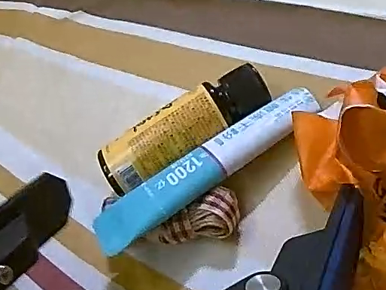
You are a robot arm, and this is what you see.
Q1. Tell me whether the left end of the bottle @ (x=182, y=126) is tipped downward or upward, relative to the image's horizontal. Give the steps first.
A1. Ends: left (x=105, y=178); right (x=261, y=77)
Result: downward

